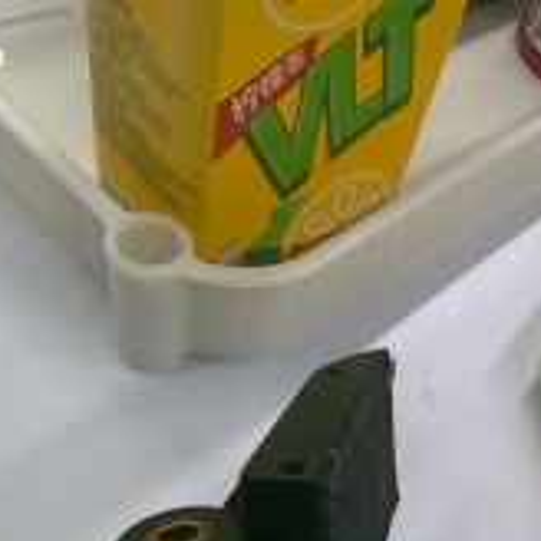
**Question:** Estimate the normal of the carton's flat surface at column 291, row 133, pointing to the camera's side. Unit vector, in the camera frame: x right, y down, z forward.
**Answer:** x=0.60, y=0.64, z=-0.48

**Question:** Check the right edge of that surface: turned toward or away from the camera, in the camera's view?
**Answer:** away

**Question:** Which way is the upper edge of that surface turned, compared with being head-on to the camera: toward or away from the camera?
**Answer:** toward

